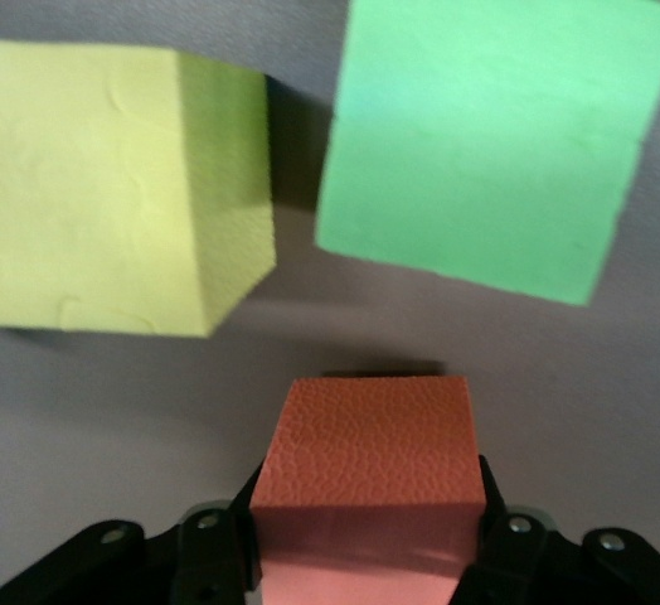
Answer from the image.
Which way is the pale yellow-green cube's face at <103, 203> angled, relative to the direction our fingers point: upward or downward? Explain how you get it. Normal (right, down, forward): [-0.18, 0.35, -0.92]
Fingers: [0.16, -0.08, 0.98]
Result: Downward
